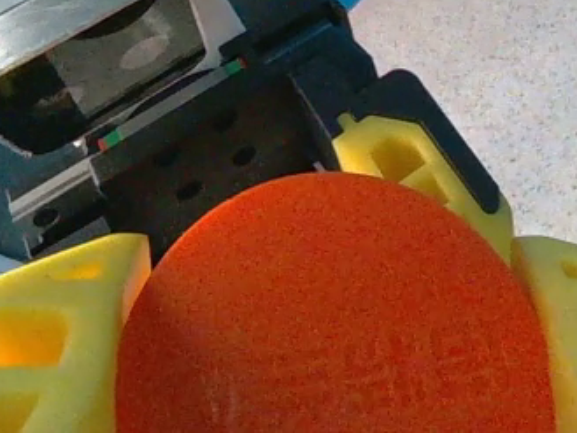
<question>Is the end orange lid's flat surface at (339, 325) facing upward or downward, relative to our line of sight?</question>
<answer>Up</answer>
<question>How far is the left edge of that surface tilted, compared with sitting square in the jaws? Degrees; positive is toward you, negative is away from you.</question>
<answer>-1</answer>
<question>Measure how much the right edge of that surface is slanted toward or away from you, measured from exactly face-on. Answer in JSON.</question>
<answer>{"direction": "toward", "degrees": 1}</answer>
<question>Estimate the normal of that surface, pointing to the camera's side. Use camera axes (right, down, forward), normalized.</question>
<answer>(-0.07, -0.38, -0.92)</answer>
